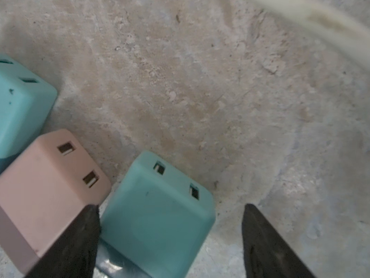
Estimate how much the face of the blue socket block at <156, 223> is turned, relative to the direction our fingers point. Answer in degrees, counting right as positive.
-5
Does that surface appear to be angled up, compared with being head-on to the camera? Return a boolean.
False
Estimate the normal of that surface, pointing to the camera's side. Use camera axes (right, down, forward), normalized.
x=0.01, y=0.19, z=-0.98
